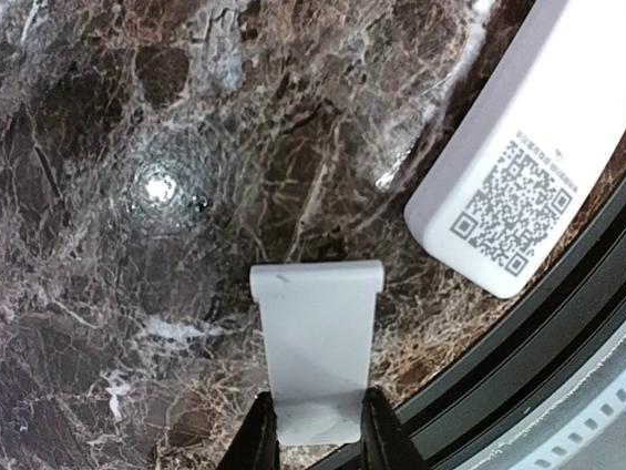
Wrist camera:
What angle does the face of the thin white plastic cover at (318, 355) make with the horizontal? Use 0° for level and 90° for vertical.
5°.

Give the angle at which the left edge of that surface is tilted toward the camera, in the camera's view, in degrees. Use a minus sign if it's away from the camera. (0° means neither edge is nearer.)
3

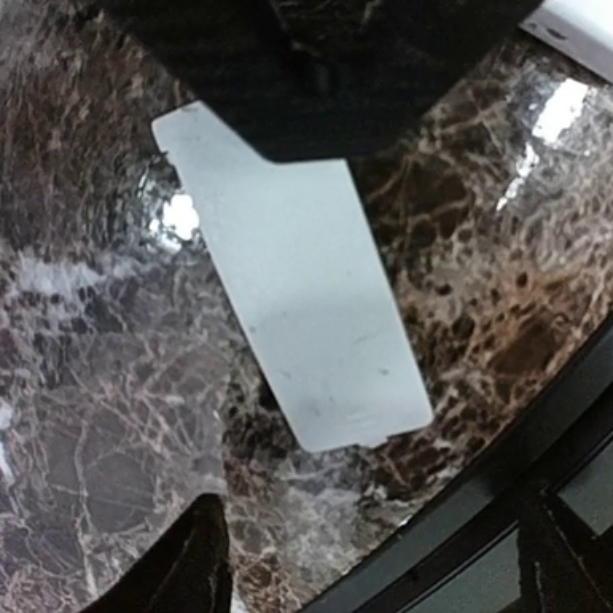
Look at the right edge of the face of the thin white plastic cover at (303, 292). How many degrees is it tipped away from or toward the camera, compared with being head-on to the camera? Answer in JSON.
{"direction": "toward", "degrees": 8}

